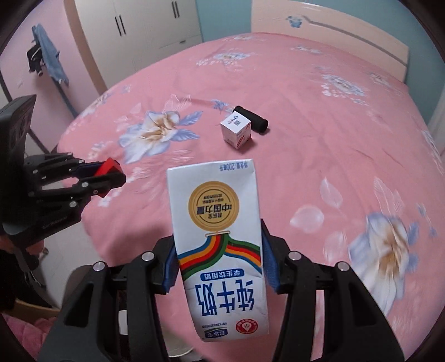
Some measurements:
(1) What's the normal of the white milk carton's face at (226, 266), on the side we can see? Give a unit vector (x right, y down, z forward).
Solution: x=0.05, y=-0.16, z=-0.99
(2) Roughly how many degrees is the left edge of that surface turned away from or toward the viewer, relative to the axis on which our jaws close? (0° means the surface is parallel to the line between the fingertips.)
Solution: toward the viewer by 2 degrees
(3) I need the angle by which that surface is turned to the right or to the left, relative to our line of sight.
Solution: to the right by 5 degrees
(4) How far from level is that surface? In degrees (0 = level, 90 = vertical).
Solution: 26 degrees
